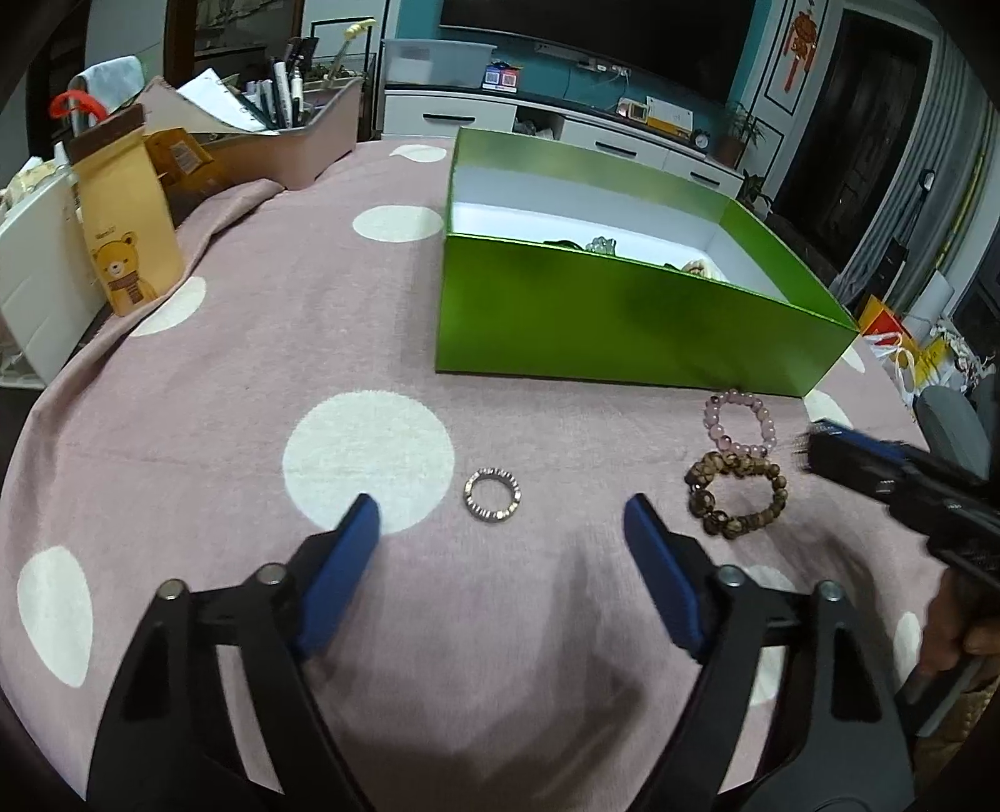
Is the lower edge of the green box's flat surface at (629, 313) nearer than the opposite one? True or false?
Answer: false
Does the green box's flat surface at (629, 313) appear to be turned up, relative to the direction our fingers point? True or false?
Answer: false
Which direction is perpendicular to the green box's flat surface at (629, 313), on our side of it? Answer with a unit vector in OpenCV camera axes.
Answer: [0.07, 0.81, -0.59]
